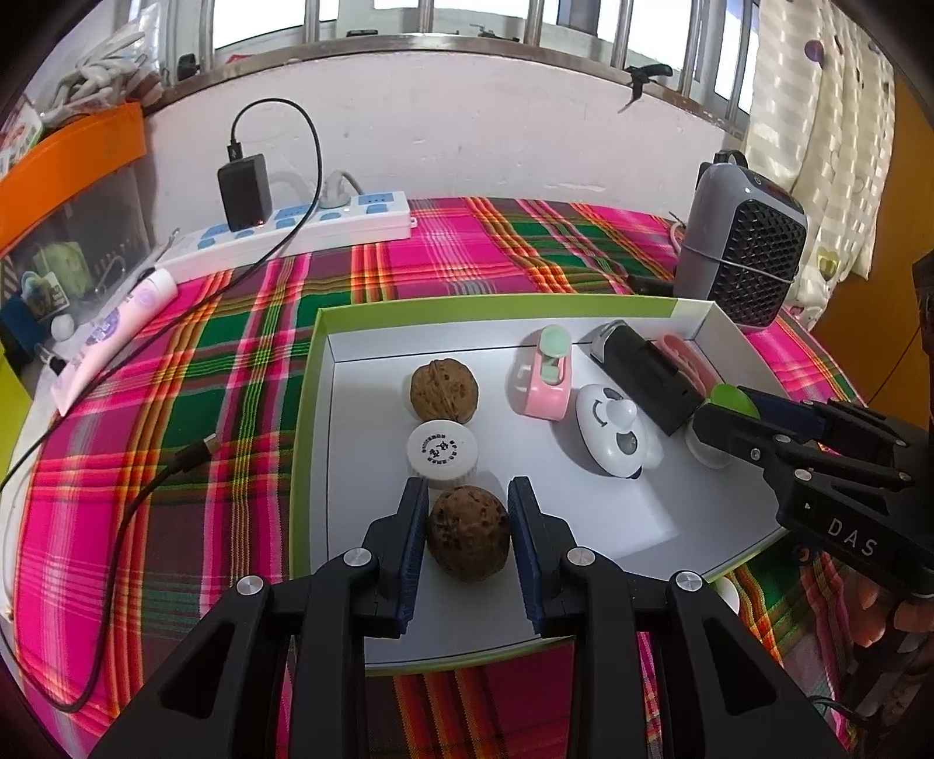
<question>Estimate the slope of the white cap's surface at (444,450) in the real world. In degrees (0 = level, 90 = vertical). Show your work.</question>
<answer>Normal (right, down, forward): (0.09, -0.68, -0.72)
Up: (0.07, -0.70, -0.71)
Result: 2 degrees</answer>
